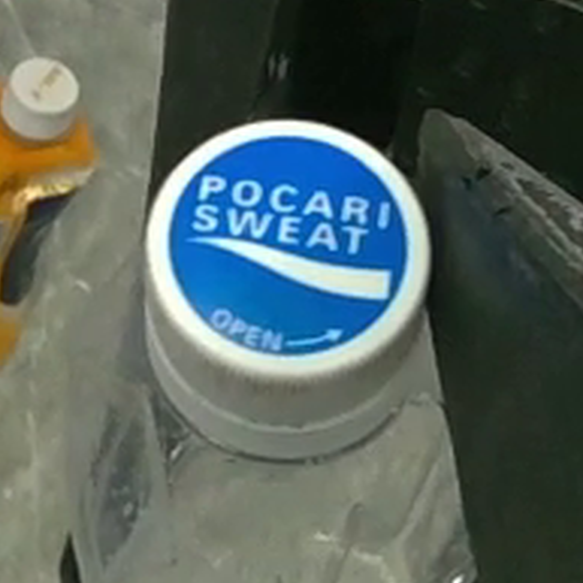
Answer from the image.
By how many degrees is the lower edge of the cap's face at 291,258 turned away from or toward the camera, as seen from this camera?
22 degrees toward the camera

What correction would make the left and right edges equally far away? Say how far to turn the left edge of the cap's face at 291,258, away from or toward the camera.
turn it 4 degrees away from the camera

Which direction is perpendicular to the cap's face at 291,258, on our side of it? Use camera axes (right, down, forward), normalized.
x=0.06, y=-0.34, z=-0.94

